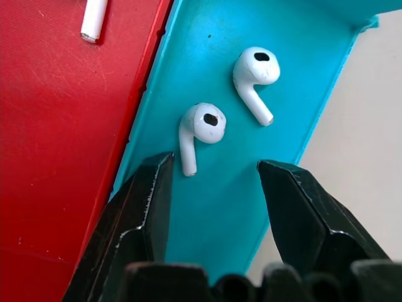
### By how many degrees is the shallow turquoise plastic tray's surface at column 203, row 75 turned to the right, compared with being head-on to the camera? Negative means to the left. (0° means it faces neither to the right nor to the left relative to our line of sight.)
11

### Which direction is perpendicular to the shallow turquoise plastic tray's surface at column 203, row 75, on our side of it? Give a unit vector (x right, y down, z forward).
x=0.19, y=0.15, z=-0.97

